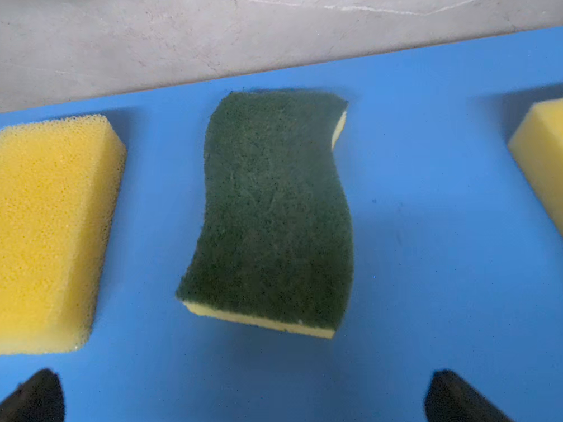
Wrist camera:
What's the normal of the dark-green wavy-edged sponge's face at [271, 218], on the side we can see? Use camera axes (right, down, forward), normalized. (-0.08, -0.46, -0.89)
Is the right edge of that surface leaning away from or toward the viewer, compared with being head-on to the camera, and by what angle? toward the viewer by 7 deg
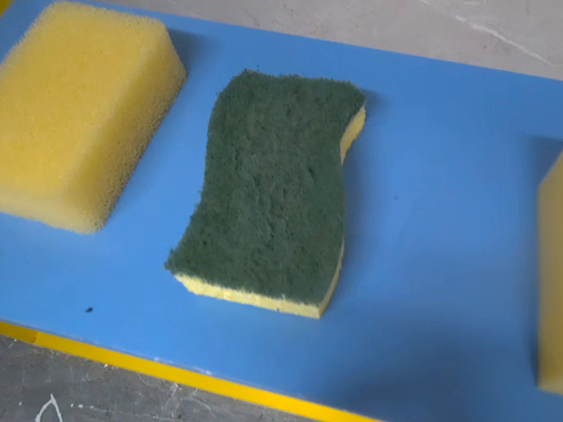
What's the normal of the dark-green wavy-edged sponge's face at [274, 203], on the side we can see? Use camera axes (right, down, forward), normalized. (-0.19, -0.53, -0.83)
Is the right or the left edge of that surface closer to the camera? the right edge
